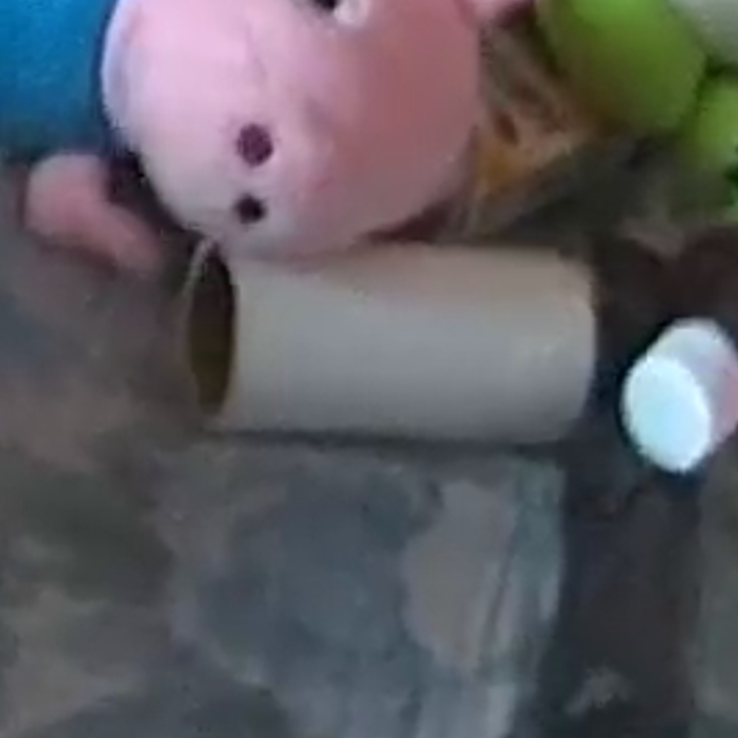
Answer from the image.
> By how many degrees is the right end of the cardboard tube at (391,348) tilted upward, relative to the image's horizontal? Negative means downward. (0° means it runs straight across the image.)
-1
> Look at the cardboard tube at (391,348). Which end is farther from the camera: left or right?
Right
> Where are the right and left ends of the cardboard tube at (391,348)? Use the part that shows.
(598,352) and (180,343)
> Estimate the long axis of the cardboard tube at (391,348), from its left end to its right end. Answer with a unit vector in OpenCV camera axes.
(0.90, 0.01, 0.44)
